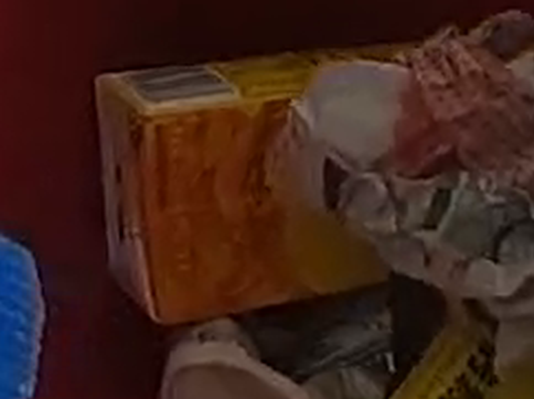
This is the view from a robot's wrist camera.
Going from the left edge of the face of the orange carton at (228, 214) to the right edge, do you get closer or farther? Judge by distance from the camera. Farther.
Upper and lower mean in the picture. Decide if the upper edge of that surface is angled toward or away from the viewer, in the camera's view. Toward.
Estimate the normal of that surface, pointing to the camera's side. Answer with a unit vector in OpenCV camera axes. [0.35, 0.34, -0.87]
